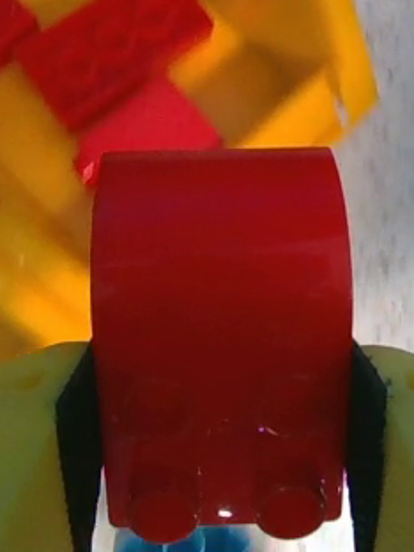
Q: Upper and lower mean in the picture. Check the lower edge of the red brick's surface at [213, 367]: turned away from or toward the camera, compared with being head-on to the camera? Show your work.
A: Normal (right, down, forward): (0.03, 0.37, -0.93)
Result: Away.
